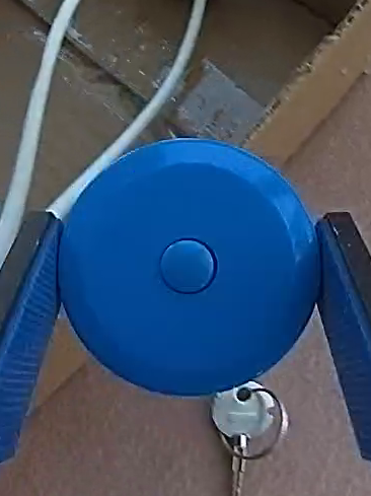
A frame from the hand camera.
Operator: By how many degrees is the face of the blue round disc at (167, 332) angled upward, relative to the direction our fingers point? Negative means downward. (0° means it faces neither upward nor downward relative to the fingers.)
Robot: 27
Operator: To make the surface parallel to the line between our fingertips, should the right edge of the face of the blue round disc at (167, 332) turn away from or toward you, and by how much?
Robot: Turn it away from me by 2 degrees.
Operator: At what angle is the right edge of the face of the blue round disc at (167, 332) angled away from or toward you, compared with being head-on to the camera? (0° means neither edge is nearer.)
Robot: Toward me by 4 degrees.
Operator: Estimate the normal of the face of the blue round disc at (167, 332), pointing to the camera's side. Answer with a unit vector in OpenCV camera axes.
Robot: x=-0.04, y=0.07, z=-1.00
